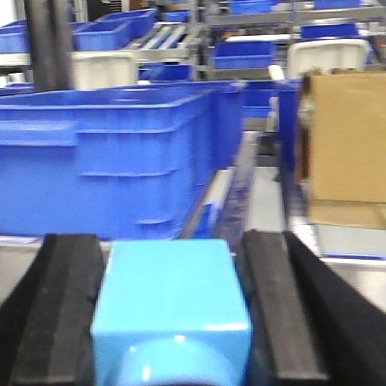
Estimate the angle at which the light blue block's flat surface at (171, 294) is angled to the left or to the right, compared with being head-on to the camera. Right by 2°
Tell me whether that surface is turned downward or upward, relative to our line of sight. Up
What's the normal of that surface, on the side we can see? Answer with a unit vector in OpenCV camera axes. [0.04, -0.91, -0.42]
